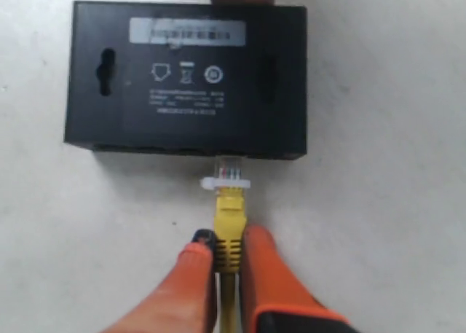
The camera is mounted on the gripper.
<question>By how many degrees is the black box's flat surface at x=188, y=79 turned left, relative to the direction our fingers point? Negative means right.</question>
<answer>1</answer>
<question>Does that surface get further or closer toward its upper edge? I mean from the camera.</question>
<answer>further</answer>
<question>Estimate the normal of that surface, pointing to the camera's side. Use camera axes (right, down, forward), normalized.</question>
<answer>x=0.00, y=-0.07, z=-1.00</answer>
